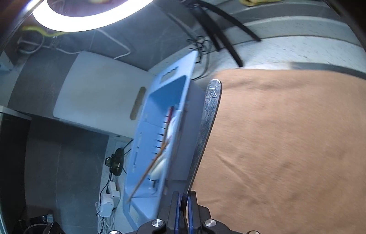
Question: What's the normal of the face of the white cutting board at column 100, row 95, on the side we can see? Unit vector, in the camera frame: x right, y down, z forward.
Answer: [0.58, -0.03, -0.81]

